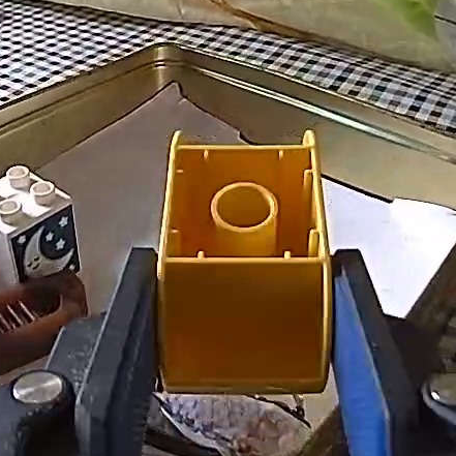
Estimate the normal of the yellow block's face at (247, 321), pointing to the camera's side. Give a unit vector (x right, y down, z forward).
x=0.01, y=0.37, z=-0.93
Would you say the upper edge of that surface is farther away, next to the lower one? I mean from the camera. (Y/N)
N
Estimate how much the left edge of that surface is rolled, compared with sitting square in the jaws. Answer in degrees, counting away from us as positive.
-2
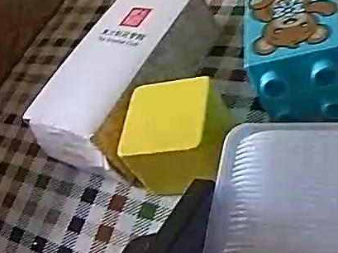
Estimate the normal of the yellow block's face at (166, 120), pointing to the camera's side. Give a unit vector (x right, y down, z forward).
x=-0.42, y=-0.57, z=-0.70
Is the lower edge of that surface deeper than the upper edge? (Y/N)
N
